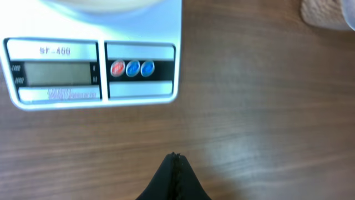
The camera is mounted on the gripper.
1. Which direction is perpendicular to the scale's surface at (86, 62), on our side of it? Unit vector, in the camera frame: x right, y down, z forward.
x=0.32, y=0.31, z=-0.90
